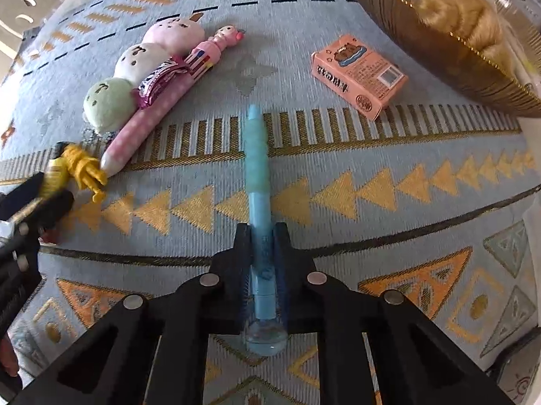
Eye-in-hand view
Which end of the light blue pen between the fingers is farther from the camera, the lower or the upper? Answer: Upper
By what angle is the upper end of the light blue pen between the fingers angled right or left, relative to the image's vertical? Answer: 4° left
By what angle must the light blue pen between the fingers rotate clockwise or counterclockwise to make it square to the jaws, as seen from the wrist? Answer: Turn it 5° clockwise
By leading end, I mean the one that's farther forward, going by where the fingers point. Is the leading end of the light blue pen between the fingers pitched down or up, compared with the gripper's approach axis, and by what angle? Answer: 54° up
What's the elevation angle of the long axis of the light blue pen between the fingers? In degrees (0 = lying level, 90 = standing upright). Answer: 1°
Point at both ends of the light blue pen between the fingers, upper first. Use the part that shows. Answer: [253, 104] and [269, 355]
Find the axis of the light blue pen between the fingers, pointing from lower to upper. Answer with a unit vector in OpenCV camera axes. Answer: x=-0.08, y=-0.97, z=0.22
